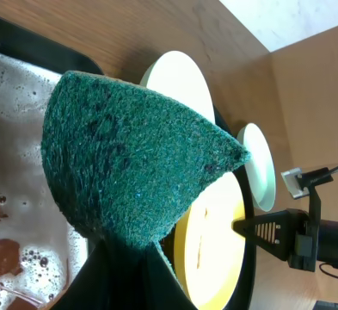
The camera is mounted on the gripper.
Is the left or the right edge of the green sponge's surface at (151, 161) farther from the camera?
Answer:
right
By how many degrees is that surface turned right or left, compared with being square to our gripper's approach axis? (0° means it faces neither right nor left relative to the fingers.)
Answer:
right by 11 deg
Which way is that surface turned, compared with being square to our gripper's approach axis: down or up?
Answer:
up
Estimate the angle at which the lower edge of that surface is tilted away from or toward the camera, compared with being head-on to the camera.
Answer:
toward by 5 deg
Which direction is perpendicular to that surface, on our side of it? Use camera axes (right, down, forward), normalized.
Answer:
x=0.32, y=-0.11, z=-0.94
